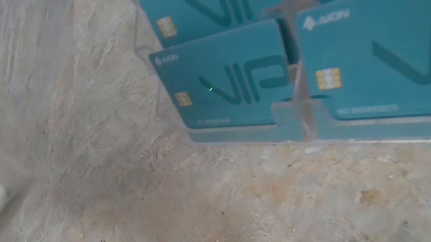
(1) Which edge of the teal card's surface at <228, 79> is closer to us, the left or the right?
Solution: The right edge.
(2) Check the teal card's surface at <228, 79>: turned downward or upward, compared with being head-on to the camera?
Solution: Downward.
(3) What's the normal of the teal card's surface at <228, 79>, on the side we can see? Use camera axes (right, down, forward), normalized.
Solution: (-0.50, 0.61, -0.62)
